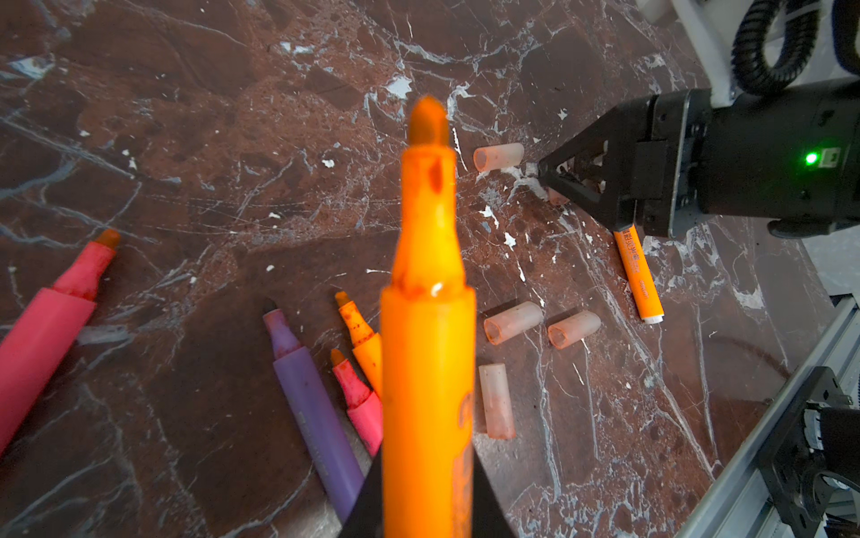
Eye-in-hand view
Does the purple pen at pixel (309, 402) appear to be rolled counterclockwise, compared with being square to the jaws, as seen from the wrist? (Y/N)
Y
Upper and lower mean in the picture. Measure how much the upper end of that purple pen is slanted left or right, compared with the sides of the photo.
left by 24°
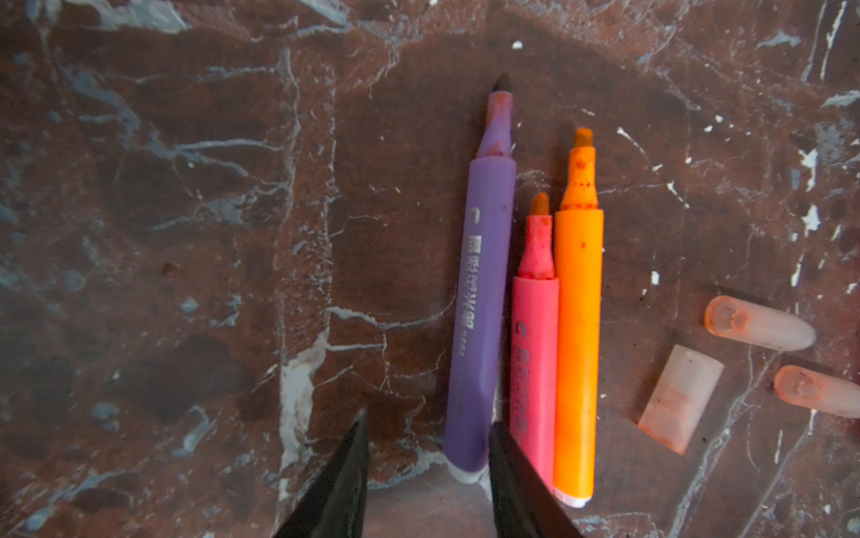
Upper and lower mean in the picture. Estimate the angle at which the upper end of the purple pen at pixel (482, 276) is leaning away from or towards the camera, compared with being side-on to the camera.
towards the camera by 6°
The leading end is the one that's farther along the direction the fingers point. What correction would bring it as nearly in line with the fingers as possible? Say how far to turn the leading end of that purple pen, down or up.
turn it down by 67°
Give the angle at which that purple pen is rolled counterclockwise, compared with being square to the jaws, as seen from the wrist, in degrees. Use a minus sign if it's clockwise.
-6
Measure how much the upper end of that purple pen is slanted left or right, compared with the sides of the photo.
right by 6°
